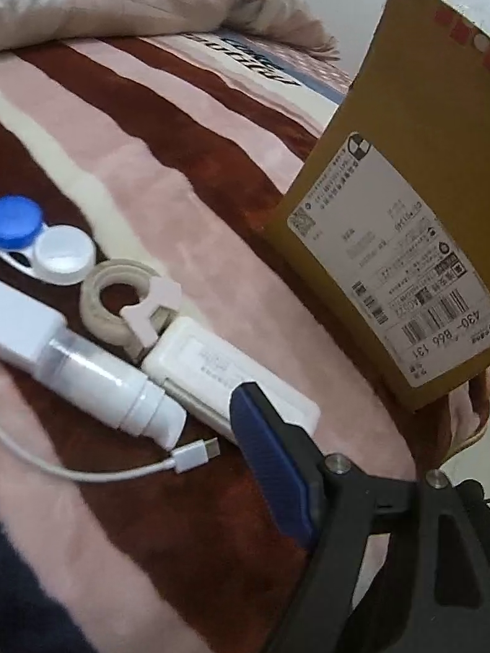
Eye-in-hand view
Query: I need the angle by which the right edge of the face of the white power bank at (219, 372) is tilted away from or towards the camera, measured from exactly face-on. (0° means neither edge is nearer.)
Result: away by 26°
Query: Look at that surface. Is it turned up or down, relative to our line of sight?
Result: up
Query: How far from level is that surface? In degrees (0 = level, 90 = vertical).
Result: 1°
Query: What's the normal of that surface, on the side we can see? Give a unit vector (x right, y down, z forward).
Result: (0.43, -0.50, -0.75)
